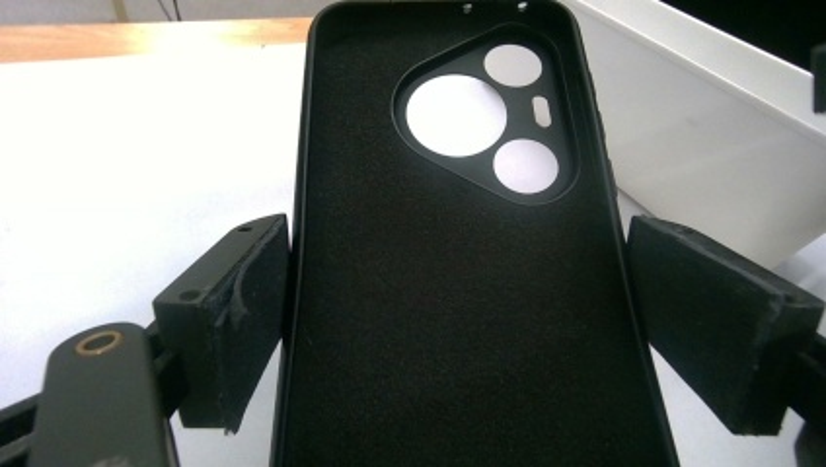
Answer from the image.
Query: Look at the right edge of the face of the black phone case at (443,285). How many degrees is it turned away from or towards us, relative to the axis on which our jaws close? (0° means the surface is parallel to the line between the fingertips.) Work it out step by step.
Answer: Normal (right, down, forward): x=0.01, y=-0.40, z=-0.92
Line between the fingertips: x=1.00, y=0.00, z=0.00
Result: 0 degrees
